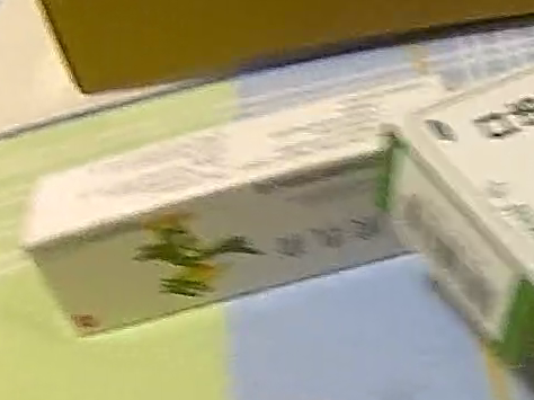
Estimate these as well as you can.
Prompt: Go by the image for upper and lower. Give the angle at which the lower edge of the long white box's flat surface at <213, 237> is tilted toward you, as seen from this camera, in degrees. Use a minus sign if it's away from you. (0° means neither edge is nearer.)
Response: -40

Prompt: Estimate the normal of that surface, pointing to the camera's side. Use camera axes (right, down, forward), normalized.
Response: x=0.01, y=0.61, z=-0.79

